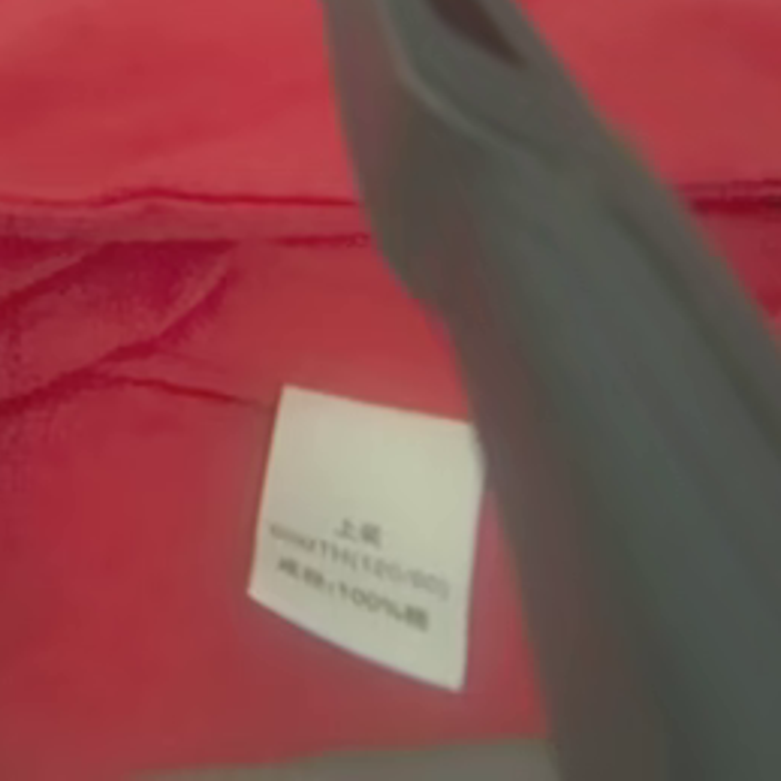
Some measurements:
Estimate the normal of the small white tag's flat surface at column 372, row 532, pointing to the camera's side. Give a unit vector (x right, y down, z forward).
(0.10, -0.29, -0.95)
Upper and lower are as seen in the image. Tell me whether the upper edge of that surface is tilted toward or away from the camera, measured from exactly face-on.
away
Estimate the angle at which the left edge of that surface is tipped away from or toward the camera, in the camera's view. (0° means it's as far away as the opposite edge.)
toward by 5°
